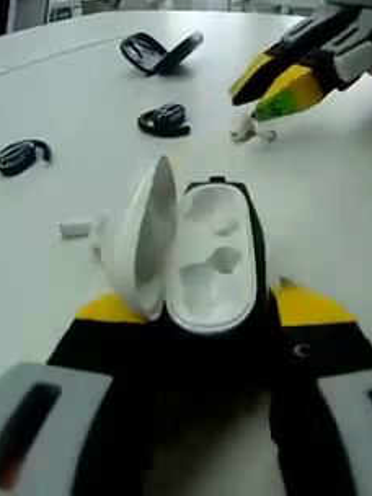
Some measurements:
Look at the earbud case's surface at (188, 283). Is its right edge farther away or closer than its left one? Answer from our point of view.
closer
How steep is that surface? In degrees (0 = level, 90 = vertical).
5 degrees
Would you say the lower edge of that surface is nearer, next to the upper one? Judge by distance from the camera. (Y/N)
Y
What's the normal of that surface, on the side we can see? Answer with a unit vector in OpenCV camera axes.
[-0.14, -0.65, -0.74]
